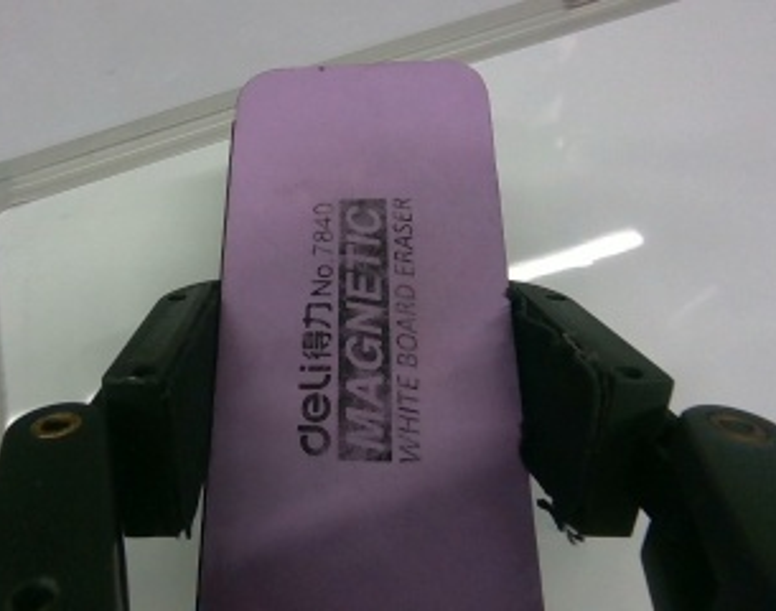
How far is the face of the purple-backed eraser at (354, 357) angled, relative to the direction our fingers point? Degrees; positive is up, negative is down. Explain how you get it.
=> Normal (right, down, forward): x=0.07, y=-0.32, z=-0.95
Fingers: x=-0.14, y=-0.30, z=0.94
Result: 36
